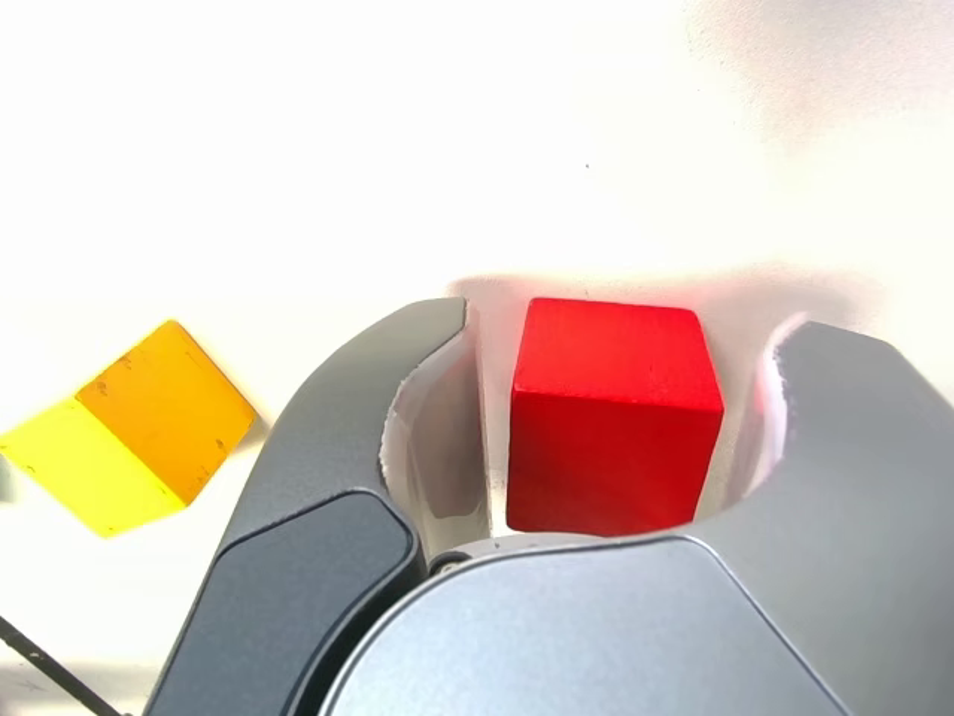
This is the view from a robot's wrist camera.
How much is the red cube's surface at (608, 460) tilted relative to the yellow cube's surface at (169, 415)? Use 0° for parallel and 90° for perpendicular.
89 degrees

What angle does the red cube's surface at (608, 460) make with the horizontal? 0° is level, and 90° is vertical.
1 degree

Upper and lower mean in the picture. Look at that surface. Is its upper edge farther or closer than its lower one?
closer

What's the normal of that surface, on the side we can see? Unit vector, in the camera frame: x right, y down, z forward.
x=-0.16, y=0.51, z=-0.85

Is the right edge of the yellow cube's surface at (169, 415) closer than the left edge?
nope

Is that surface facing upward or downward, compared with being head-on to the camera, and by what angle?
21 degrees up

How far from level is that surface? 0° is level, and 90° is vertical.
90 degrees

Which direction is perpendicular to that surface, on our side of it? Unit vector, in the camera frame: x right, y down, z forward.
x=0.85, y=-0.35, z=-0.39

